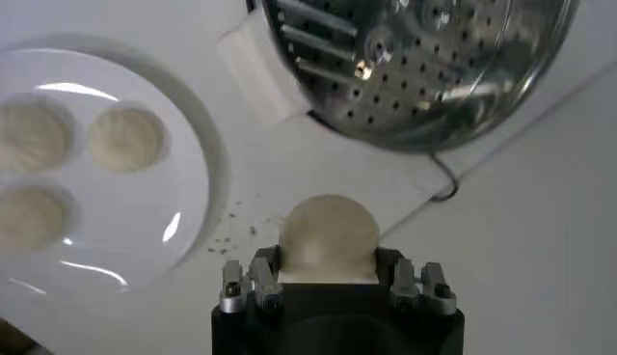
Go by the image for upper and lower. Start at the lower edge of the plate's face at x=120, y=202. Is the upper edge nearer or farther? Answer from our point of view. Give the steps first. Normal (right, down, forward): x=0.17, y=0.30, z=-0.94
Result: Nearer.
